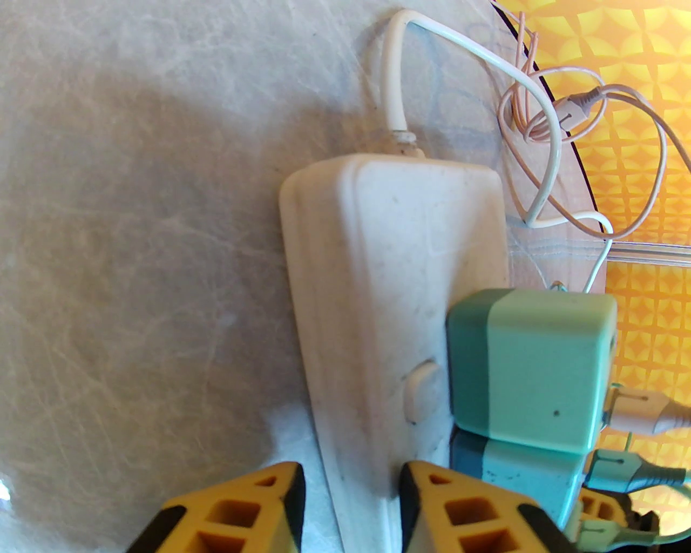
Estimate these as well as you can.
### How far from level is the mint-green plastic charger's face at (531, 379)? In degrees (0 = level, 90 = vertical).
85 deg.

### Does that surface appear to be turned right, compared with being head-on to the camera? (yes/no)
No.

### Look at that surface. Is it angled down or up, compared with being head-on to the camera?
Down.

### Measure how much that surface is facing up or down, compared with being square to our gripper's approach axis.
4 deg up.

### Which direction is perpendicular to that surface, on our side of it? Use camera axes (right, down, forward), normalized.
x=-0.66, y=0.26, z=-0.71

